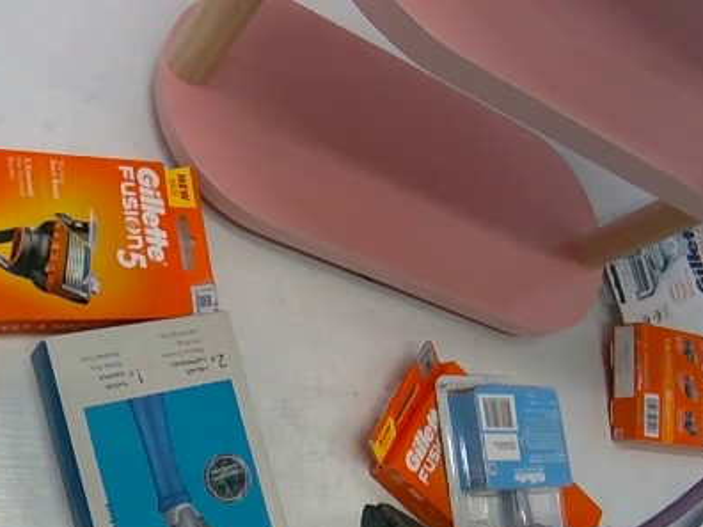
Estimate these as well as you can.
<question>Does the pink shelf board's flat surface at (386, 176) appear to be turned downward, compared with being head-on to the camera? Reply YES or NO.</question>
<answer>NO</answer>
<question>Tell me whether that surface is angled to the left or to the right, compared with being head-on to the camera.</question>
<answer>Right</answer>
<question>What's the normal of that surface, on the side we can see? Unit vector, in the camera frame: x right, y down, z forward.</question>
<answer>x=0.57, y=-0.37, z=-0.73</answer>
